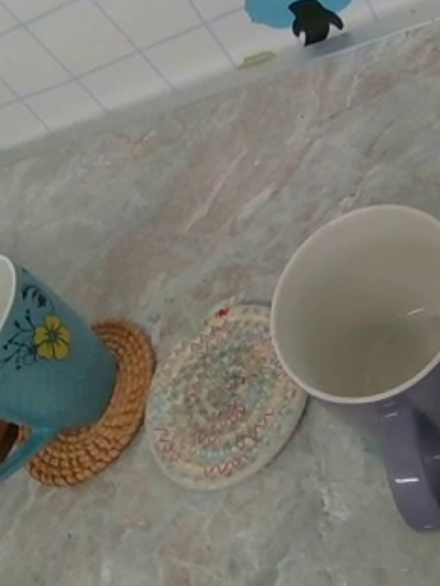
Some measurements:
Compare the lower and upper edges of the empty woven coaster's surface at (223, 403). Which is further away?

the upper edge

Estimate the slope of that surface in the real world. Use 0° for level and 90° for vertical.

1°

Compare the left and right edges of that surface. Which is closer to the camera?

the right edge

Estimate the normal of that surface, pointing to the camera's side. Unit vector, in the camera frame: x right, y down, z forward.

(-0.54, -0.47, -0.70)

